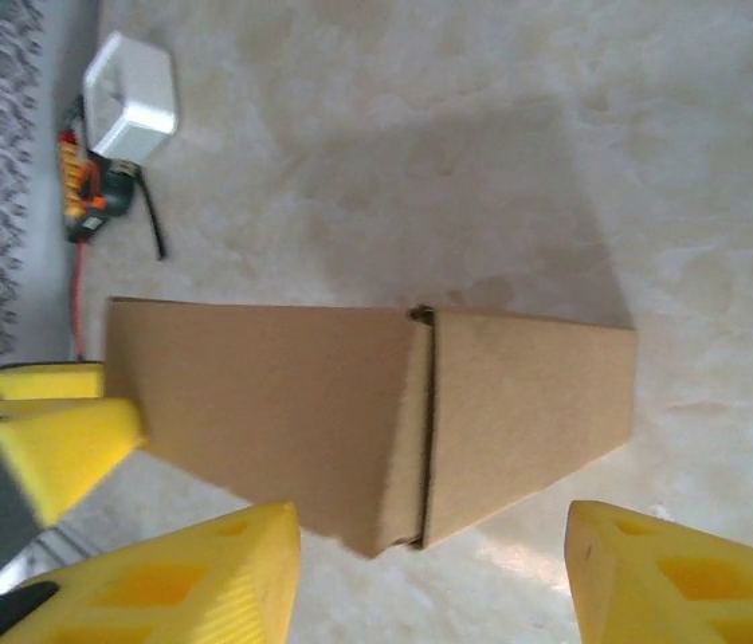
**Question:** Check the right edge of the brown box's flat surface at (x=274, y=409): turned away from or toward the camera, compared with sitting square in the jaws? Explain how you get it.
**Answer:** Normal (right, down, forward): x=-0.69, y=-0.15, z=-0.71
Line between the fingertips: x=1.00, y=0.00, z=-0.10
Result: toward

